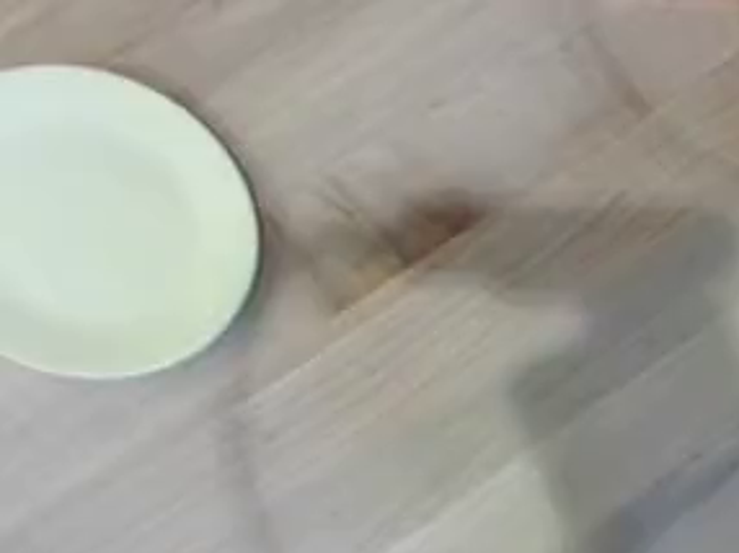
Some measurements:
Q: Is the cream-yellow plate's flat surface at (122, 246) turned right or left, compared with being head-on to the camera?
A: left
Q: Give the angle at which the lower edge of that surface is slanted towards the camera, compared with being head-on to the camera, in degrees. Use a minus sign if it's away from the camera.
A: 2
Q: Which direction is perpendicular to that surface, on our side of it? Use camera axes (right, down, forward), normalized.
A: x=-0.15, y=-0.02, z=-0.99
